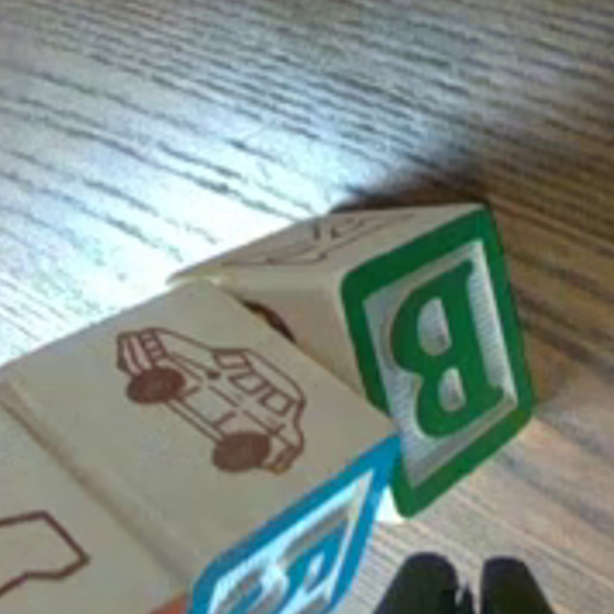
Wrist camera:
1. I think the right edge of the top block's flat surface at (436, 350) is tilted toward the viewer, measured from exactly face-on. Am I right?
No.
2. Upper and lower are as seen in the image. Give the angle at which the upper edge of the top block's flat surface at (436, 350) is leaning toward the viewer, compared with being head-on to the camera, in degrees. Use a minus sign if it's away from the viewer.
3
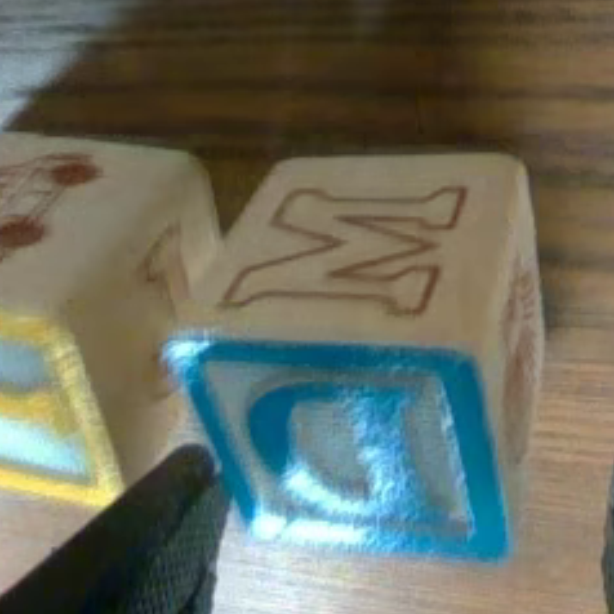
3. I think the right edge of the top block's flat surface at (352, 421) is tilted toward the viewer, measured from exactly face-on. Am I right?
Yes.
